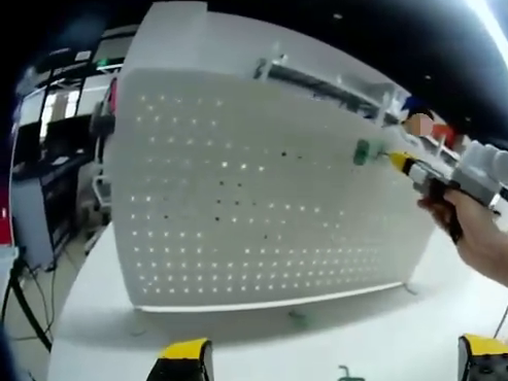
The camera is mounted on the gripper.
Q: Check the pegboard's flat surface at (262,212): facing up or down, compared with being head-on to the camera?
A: Down
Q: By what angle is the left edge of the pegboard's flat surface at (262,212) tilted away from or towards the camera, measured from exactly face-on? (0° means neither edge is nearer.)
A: Towards by 15°
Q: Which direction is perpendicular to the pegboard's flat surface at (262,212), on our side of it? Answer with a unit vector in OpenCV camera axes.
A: [0.19, 0.29, -0.94]
